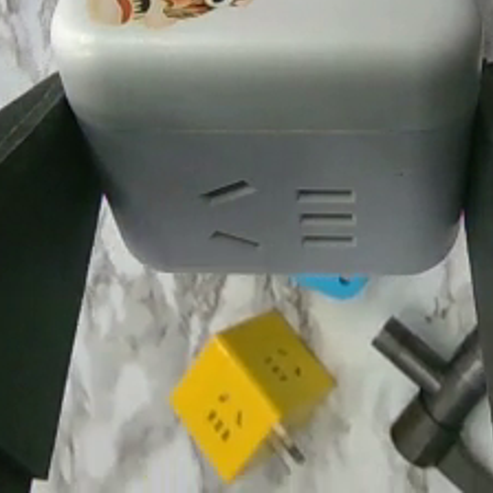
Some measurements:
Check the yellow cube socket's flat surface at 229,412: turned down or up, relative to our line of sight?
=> Down.
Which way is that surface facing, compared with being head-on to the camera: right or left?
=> Left.
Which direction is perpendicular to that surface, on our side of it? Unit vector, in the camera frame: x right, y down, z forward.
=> [-0.59, 0.16, -0.79]
